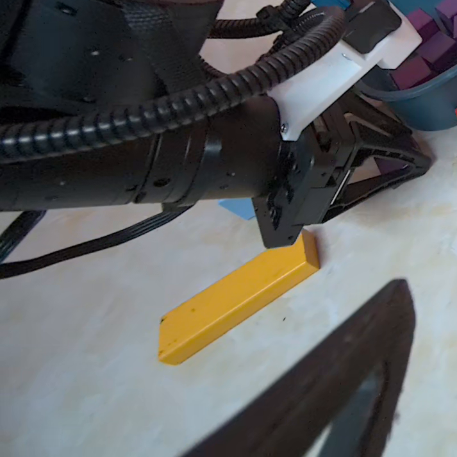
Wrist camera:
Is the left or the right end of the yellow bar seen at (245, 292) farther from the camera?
The left end.
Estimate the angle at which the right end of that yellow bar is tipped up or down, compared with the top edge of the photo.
33° up.
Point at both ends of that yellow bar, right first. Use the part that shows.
(318, 244) and (153, 352)
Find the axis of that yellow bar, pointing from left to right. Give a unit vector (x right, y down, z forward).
[0.76, -0.48, -0.44]
